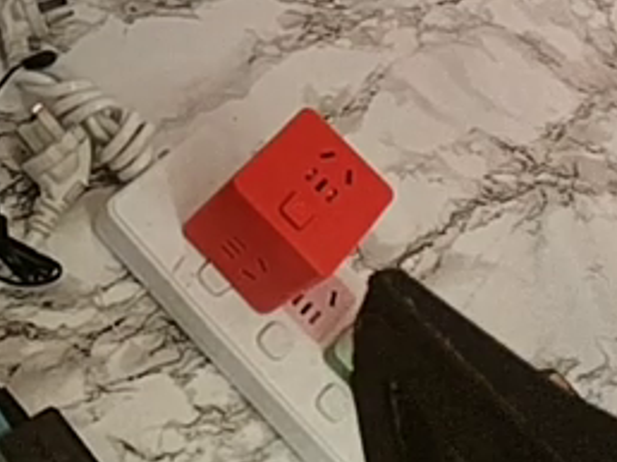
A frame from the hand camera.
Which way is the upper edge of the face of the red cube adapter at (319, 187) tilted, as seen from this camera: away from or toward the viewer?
Away
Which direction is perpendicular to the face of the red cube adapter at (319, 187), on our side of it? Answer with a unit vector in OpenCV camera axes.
x=0.46, y=-0.36, z=-0.81
